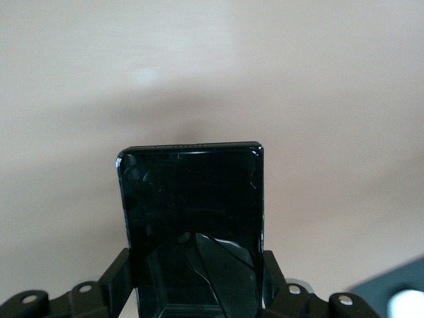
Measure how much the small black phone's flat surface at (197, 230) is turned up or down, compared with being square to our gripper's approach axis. 9° down
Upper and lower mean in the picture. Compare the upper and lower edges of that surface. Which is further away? the lower edge
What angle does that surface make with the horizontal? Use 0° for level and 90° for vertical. 13°
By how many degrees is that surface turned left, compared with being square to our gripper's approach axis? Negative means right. 3
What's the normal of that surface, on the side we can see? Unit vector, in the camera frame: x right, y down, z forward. x=-0.05, y=0.23, z=-0.97
